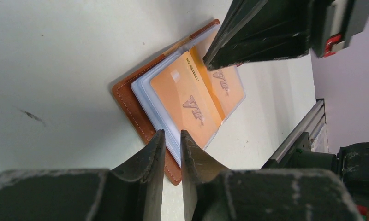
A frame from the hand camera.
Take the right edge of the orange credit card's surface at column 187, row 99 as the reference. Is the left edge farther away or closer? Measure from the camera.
closer
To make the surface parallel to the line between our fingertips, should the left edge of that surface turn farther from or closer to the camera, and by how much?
turn it 41° farther from the camera
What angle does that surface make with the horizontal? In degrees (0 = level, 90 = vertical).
2°
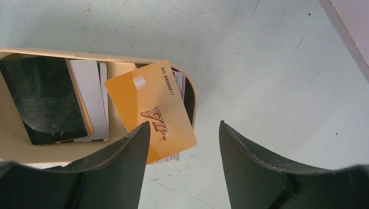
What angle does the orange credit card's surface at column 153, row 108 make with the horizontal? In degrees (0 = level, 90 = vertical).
4°
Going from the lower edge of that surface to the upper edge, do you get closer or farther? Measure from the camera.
closer
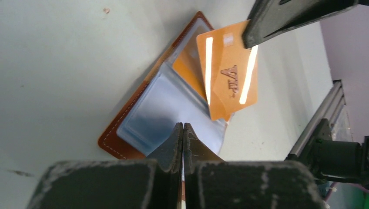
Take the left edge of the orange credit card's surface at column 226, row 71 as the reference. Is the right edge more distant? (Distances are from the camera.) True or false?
true
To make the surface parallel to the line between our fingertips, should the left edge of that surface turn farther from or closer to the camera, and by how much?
turn it 18° farther from the camera
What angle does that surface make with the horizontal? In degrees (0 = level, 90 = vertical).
36°
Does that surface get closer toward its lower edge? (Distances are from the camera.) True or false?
false
